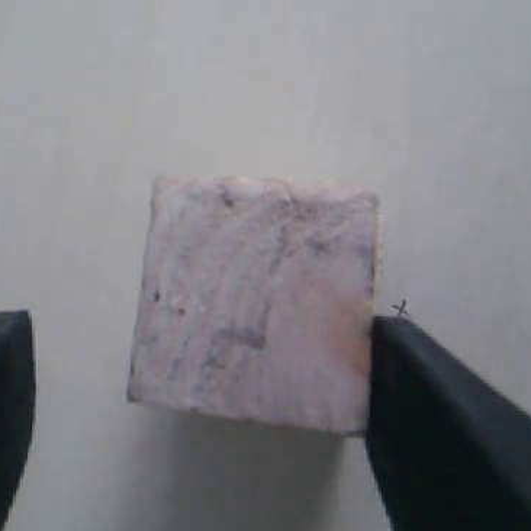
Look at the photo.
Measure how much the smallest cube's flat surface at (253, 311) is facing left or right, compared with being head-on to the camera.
3° left.

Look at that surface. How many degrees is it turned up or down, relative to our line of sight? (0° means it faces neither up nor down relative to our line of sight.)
2° up.

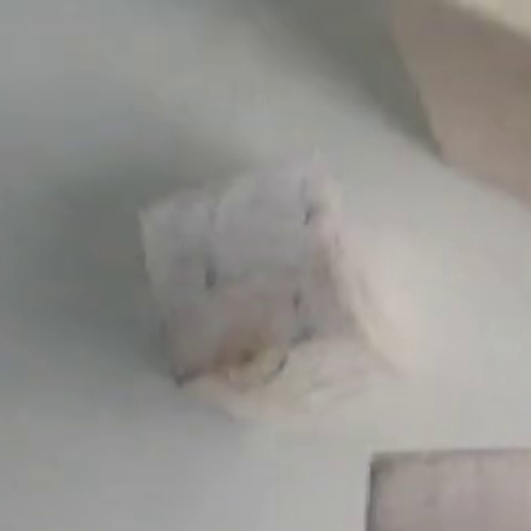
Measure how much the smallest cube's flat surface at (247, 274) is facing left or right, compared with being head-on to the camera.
22° left.

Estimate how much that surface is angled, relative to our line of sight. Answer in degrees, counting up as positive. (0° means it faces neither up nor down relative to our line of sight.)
17

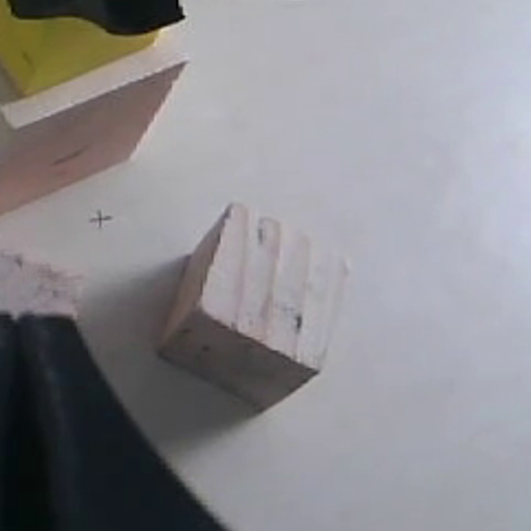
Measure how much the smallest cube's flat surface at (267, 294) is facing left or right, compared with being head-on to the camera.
25° right.

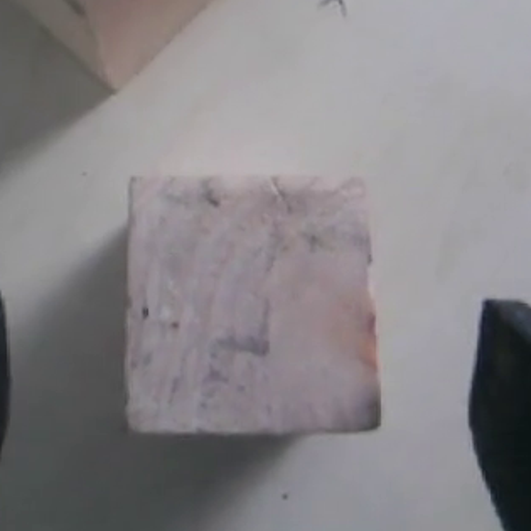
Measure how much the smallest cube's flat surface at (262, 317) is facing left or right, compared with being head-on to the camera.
4° right.

